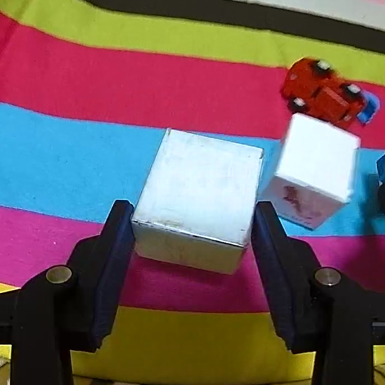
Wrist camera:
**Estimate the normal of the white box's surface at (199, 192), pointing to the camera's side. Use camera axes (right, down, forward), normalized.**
(0.10, -0.40, -0.91)

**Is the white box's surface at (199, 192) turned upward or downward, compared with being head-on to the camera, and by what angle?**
24° up

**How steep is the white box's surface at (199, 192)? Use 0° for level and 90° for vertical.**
2°

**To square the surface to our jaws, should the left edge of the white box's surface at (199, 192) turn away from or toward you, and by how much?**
turn it 4° away from me

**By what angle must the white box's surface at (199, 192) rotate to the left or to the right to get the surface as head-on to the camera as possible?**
turn it 7° left

